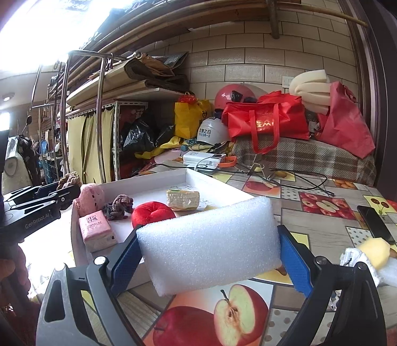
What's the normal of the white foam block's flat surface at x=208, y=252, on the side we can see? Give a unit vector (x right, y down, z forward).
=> (-0.07, -0.17, -0.98)
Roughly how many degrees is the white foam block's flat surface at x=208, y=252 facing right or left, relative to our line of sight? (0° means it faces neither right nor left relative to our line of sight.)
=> Left by 1 degree.
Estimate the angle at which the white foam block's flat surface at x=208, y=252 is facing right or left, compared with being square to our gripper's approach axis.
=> 0 degrees.
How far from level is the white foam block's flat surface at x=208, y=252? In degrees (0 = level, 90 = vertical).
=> 60 degrees.
